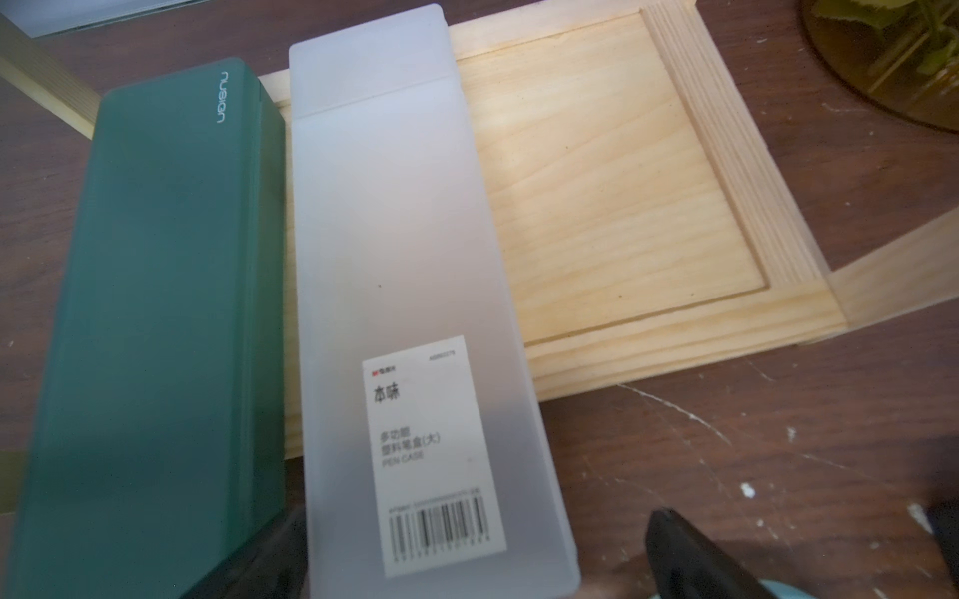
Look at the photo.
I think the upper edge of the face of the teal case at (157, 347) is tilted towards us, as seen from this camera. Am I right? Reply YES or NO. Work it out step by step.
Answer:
Normal (right, down, forward): x=-0.09, y=-0.33, z=-0.94
Result: NO
